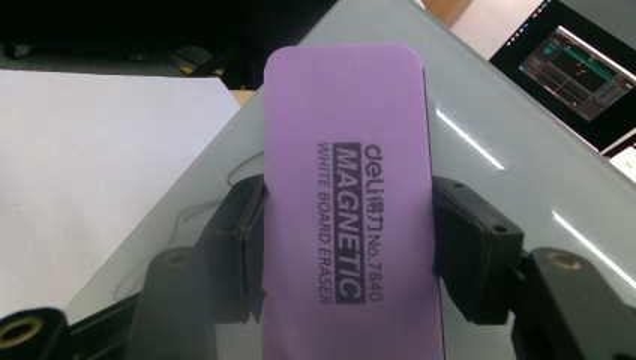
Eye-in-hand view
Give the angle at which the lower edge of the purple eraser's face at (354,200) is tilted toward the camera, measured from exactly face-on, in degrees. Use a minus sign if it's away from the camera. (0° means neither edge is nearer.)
6
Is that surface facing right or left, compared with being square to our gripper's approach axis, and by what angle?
Left by 4°.
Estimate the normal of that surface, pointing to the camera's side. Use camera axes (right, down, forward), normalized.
x=-0.06, y=-0.16, z=-0.98
